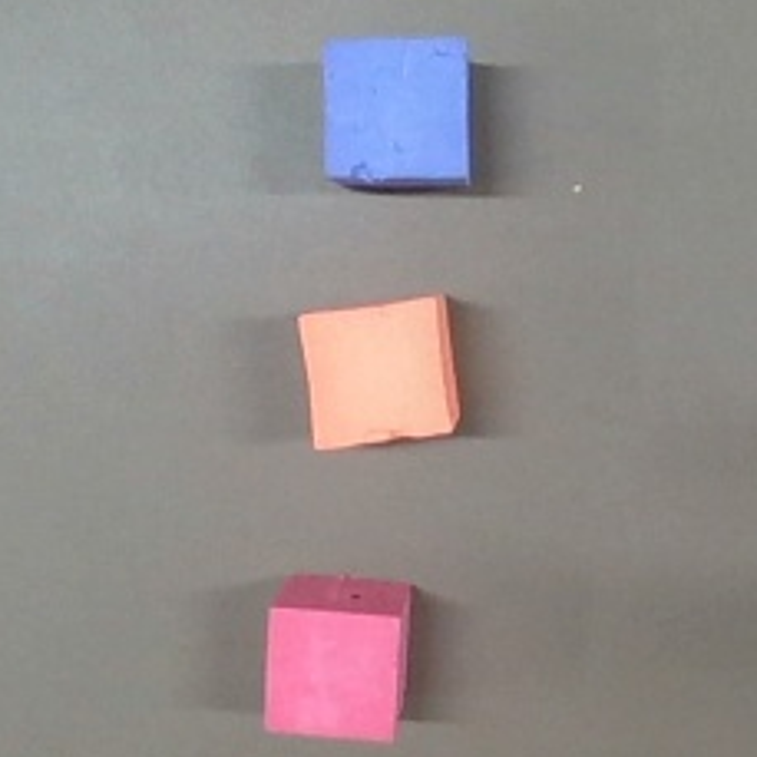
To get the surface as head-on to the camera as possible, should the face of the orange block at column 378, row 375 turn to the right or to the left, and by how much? turn it right by 5 degrees
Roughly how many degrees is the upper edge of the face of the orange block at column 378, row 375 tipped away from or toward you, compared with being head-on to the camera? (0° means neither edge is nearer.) toward by 3 degrees
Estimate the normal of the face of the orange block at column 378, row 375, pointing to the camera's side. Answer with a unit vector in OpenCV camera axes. (-0.08, 0.05, -1.00)
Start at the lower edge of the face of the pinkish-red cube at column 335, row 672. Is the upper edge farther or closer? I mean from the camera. closer
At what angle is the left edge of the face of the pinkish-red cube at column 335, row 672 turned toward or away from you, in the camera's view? away by 7 degrees
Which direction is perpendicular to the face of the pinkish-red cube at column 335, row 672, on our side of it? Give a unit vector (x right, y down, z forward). (-0.09, 0.07, -0.99)
